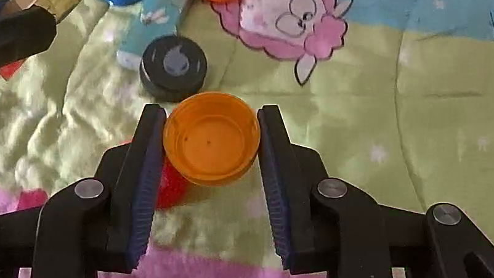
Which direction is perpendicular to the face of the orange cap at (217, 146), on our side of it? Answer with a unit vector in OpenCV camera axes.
x=-0.10, y=-0.39, z=-0.92
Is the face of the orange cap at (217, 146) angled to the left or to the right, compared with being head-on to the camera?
Left.
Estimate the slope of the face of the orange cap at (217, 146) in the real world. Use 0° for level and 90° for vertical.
4 deg.
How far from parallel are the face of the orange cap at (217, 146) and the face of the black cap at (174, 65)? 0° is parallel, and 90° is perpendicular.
21 deg.
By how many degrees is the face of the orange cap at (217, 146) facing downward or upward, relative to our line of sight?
22 deg up.
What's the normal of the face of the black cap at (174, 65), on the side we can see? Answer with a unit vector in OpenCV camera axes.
x=0.25, y=-0.27, z=-0.93
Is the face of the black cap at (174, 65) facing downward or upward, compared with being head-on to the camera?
Up.
